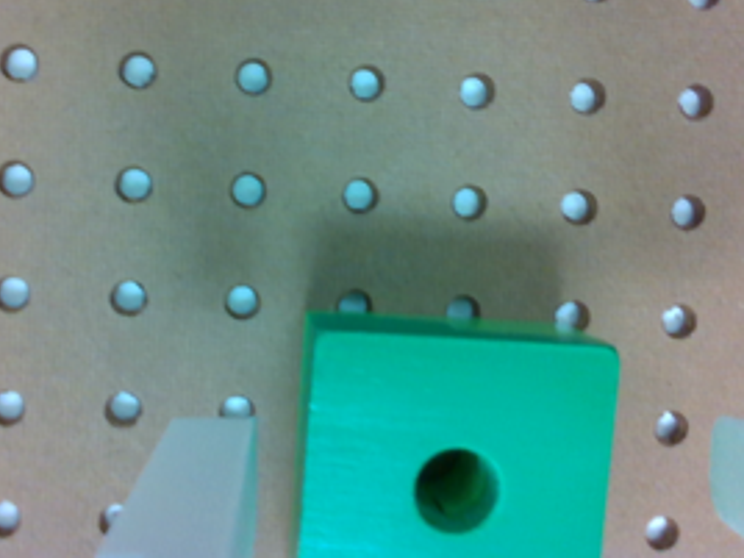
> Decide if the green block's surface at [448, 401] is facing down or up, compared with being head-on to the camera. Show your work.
Normal (right, down, forward): (0.14, 0.11, -0.98)
Result: Down.
